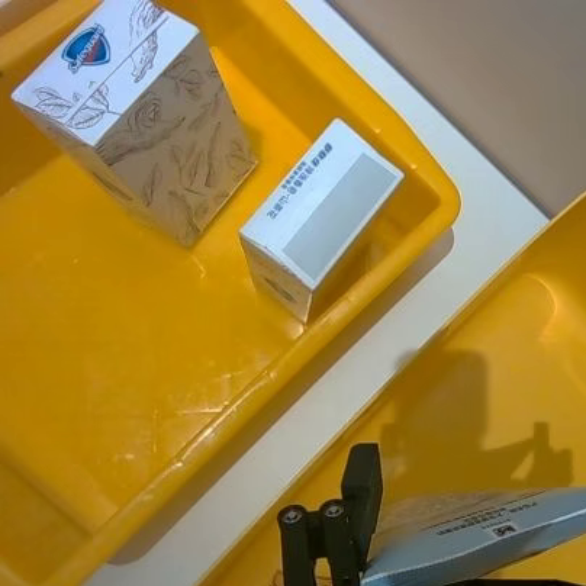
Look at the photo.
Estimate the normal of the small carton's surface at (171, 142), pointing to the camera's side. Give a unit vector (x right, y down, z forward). x=0.80, y=0.53, z=-0.29
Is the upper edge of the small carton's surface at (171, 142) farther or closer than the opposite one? closer
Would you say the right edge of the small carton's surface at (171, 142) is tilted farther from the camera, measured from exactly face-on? yes
